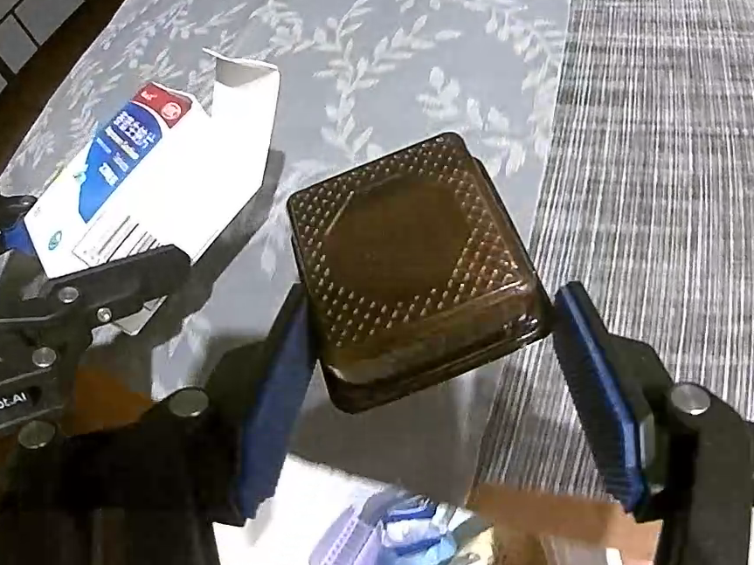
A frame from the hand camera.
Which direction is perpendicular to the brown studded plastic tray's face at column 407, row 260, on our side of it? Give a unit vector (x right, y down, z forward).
(-0.17, -0.44, -0.88)
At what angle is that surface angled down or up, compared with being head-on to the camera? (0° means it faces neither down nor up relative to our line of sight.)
up by 28 degrees
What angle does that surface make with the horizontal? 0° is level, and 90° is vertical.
10 degrees
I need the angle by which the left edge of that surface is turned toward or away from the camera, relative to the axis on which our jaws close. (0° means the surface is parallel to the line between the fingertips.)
away from the camera by 4 degrees
